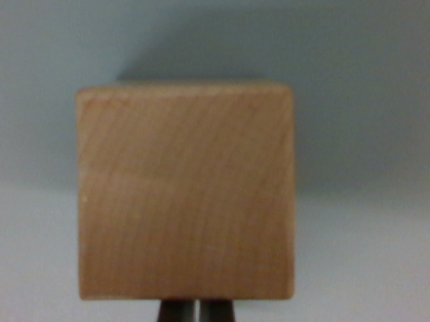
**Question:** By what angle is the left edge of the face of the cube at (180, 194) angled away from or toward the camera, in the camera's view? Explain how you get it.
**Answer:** Normal (right, down, forward): (-0.03, 0.18, -0.98)
Result: 5° away.

